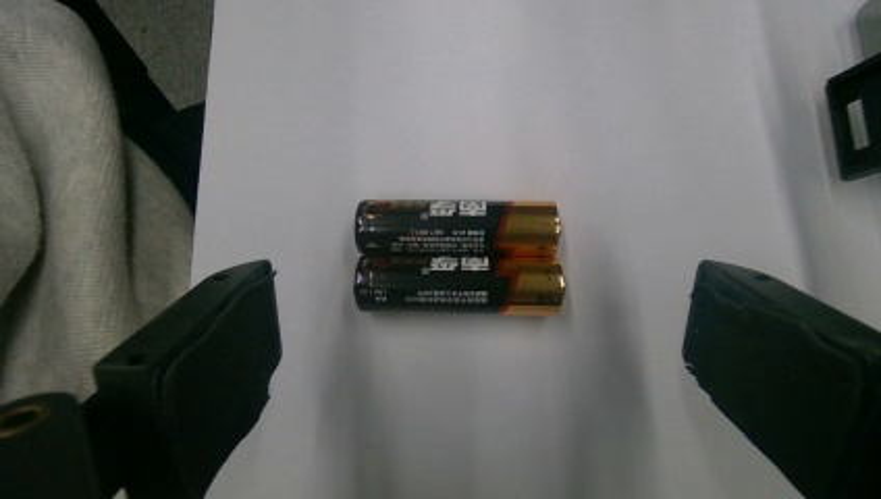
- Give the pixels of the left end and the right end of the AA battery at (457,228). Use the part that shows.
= (356,225) and (560,232)
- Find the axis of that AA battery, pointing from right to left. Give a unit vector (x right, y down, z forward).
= [-1.00, -0.03, 0.06]
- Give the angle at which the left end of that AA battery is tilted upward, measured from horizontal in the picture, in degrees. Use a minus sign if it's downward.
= 2
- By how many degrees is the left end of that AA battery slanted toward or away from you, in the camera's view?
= away by 1 degree
